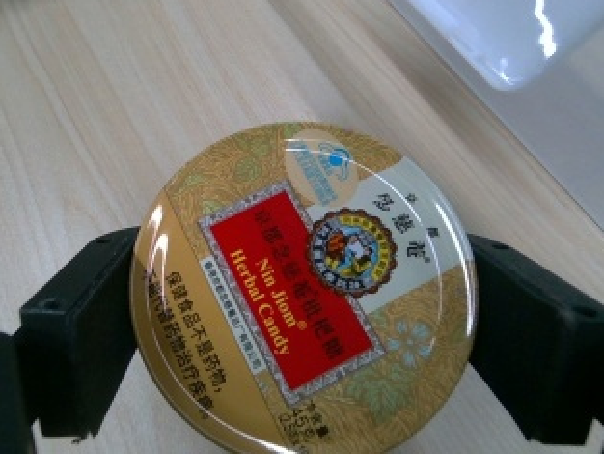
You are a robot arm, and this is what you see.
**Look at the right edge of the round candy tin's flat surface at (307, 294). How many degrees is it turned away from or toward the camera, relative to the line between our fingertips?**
toward by 2 deg

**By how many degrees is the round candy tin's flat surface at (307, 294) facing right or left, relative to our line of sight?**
right by 6 deg

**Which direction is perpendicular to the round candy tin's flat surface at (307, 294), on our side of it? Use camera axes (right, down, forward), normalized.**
x=0.09, y=-0.26, z=-0.96

